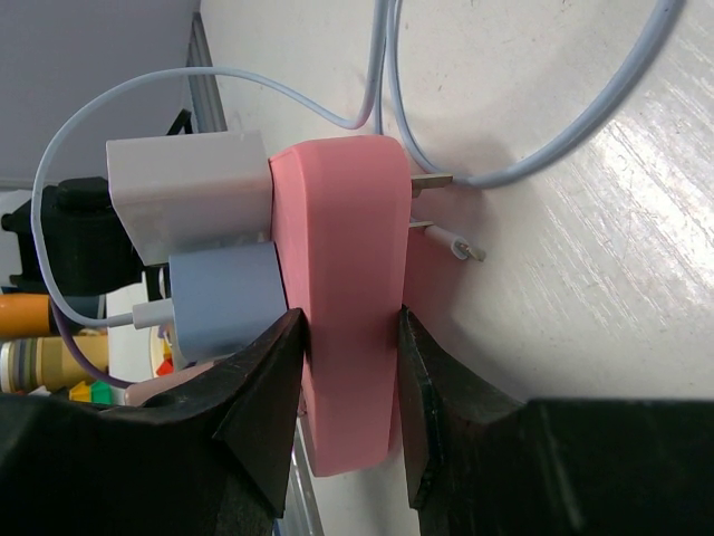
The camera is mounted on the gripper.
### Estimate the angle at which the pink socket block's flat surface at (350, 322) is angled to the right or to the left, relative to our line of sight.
to the right by 18 degrees

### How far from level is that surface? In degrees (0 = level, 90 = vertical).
79 degrees

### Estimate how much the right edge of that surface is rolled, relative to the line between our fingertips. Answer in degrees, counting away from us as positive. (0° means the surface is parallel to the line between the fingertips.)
17

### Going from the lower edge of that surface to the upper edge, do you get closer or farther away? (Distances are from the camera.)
closer

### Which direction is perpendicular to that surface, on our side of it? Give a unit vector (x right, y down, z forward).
[0.26, 0.47, -0.84]

